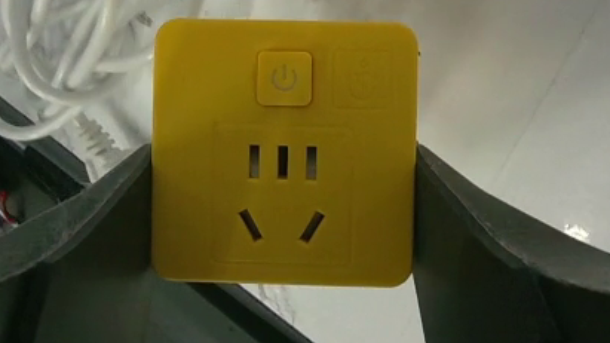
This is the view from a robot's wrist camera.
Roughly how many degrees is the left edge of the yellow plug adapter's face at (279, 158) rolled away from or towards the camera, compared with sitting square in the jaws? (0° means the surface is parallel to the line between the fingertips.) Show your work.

Normal (right, down, forward): x=0.01, y=0.12, z=-0.99
Line between the fingertips: x=1.00, y=-0.01, z=0.03
Result: away from the camera by 1 degree

